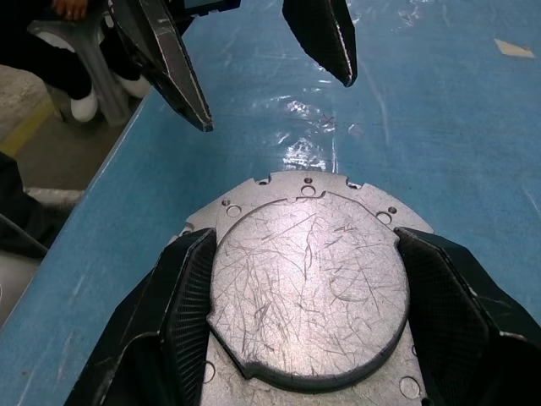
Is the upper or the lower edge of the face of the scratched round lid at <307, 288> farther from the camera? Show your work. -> Normal (right, down, forward): (0.00, -0.68, -0.74)
Result: Upper
